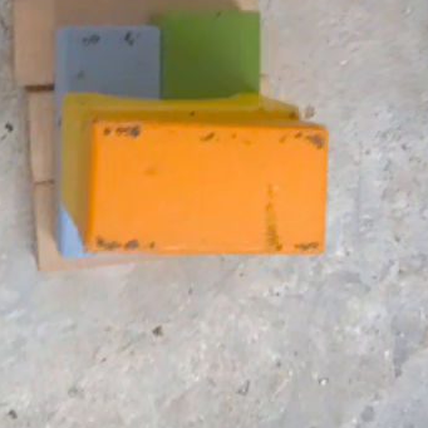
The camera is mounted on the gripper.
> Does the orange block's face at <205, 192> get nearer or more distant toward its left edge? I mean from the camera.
nearer
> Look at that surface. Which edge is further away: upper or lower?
lower
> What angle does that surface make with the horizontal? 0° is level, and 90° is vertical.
1°
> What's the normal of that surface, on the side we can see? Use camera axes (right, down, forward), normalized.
[0.31, 0.25, -0.92]
